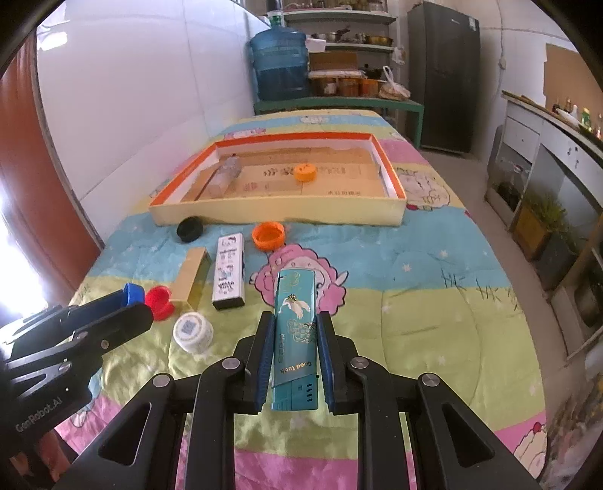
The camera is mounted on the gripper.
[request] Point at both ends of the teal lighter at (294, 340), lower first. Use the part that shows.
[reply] (293, 410) and (295, 268)
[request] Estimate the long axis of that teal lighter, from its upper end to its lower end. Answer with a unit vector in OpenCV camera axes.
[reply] (0.00, 0.81, -0.58)
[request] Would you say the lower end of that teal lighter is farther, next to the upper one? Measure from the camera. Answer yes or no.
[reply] No
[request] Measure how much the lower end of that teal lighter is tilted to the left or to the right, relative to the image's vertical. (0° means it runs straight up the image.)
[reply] 1° left
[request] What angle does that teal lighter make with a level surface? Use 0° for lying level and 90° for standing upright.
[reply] 11°
